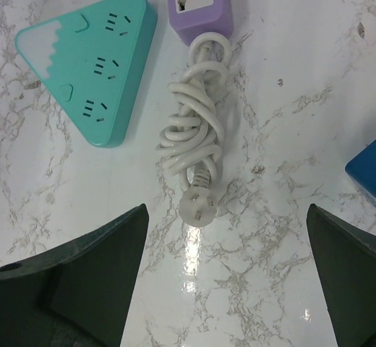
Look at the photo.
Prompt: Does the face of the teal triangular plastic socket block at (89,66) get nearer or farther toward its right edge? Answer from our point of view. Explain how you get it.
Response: Normal (right, down, forward): (-0.19, 0.09, -0.98)
Result: nearer

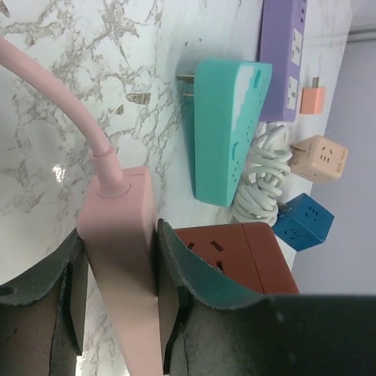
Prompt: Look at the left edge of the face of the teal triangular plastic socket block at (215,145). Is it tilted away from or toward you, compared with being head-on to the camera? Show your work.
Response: Normal (right, down, forward): (-0.39, 0.60, -0.70)
Result: away

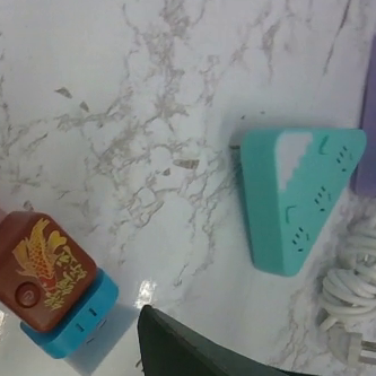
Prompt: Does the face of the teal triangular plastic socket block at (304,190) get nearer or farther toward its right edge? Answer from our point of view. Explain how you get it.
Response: Normal (right, down, forward): (0.73, 0.11, -0.67)
Result: farther

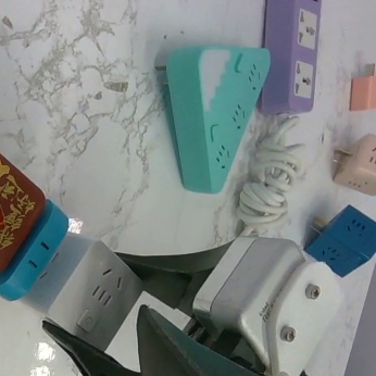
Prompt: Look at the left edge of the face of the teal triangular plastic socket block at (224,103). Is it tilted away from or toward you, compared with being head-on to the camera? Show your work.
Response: Normal (right, down, forward): (0.85, 0.16, -0.50)
Result: toward

